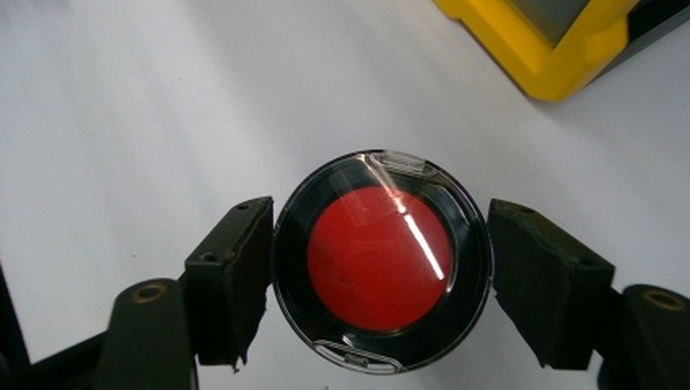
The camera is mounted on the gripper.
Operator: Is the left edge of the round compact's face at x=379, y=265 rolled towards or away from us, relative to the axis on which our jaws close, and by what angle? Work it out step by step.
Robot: Normal (right, down, forward): (-0.04, -0.19, -0.98)
Line between the fingertips: (1.00, 0.01, 0.01)
Result: Away from us by 3 degrees
